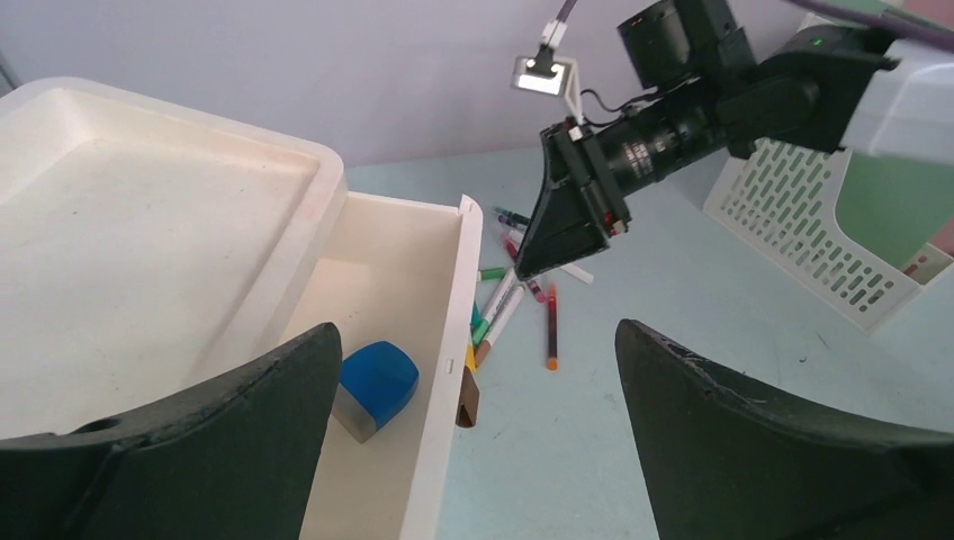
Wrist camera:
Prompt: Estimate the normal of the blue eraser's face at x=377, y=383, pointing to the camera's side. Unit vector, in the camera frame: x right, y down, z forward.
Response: (0.23, -0.66, -0.71)

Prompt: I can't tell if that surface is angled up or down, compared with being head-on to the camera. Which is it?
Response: up

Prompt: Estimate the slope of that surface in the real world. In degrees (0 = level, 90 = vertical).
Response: 9°

